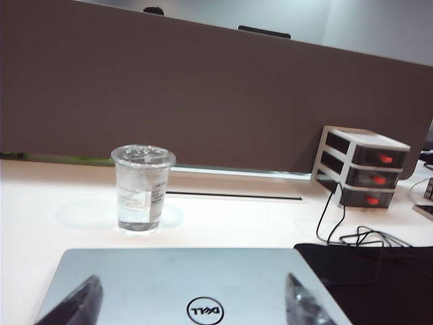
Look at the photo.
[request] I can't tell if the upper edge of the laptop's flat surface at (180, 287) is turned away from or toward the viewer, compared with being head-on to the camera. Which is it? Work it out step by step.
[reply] Normal (right, down, forward): x=0.14, y=-0.94, z=-0.30
Result: Away.
